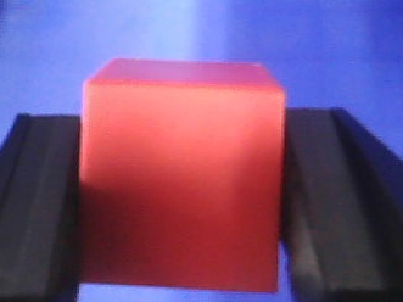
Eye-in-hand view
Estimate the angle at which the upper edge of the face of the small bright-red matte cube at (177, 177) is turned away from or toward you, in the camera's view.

22 degrees toward.

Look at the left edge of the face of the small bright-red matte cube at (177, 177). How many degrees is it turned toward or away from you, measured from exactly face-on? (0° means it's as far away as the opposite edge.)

0 degrees.

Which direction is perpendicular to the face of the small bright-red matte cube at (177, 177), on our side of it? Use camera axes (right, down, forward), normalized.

(0.04, 0.34, -0.94)

